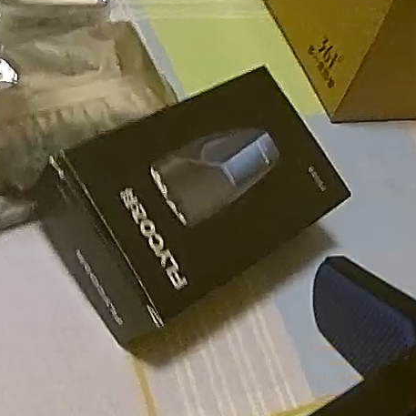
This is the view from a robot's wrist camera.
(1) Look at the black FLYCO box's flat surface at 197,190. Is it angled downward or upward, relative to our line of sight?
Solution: Up.
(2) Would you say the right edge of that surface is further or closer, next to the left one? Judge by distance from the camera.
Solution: Further.
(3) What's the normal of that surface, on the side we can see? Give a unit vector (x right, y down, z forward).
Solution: (0.49, -0.36, -0.80)
